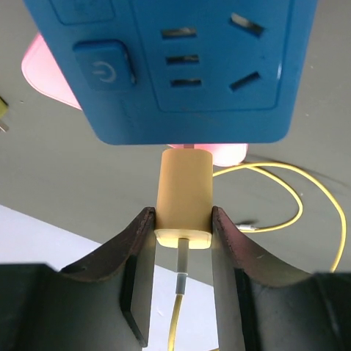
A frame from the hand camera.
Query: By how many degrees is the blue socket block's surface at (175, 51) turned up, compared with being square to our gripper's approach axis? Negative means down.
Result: -5
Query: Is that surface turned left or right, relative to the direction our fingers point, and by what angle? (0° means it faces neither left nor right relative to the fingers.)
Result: 6° left
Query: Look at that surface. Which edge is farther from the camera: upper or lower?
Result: the lower edge
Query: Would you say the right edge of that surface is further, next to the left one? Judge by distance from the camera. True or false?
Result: false
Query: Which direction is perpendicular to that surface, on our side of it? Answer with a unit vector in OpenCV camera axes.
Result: x=-0.13, y=0.81, z=-0.58
